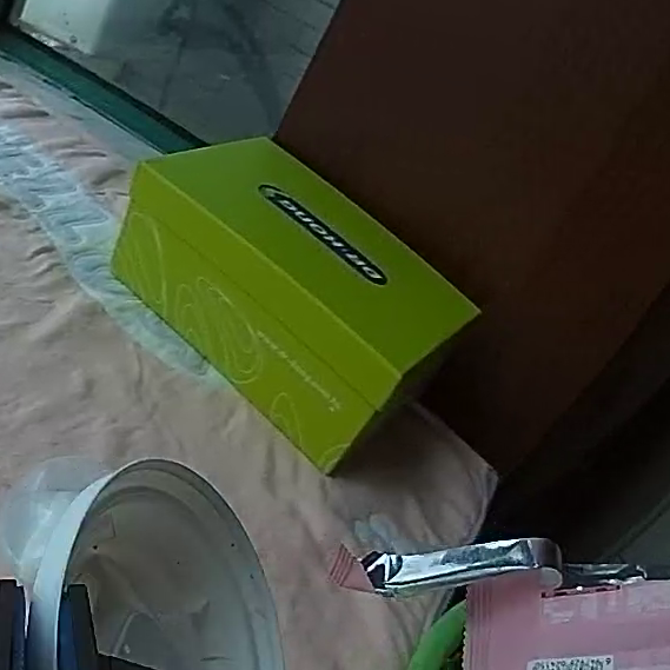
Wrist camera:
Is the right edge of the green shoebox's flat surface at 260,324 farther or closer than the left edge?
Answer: Closer
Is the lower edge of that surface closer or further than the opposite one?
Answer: Further
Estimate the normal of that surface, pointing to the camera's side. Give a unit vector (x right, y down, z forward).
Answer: x=-0.50, y=0.28, z=-0.82
